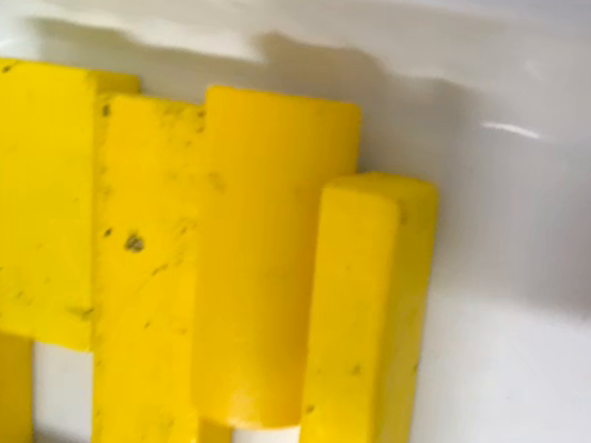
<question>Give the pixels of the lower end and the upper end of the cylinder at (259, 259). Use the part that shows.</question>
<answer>(242, 428) and (275, 92)</answer>
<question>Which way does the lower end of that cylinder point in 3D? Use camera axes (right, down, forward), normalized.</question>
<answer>x=-0.12, y=0.97, z=0.22</answer>
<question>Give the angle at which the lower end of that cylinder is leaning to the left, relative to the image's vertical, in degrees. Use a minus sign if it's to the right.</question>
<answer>6</answer>
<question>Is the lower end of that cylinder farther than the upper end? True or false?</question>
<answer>true</answer>
